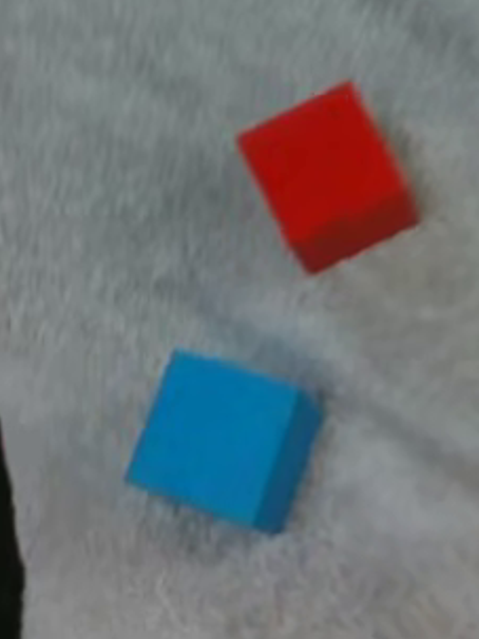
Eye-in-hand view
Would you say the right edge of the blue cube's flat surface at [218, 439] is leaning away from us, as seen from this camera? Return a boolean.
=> false
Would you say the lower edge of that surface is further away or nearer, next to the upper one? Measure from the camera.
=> nearer
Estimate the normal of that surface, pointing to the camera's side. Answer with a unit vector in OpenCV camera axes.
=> [-0.17, -0.27, -0.95]
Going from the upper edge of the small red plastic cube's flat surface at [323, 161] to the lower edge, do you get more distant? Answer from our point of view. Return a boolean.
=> false
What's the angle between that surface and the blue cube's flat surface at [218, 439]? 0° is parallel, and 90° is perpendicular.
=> 5°
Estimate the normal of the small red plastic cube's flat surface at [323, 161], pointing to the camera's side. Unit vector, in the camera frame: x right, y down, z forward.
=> [-0.16, -0.18, -0.97]
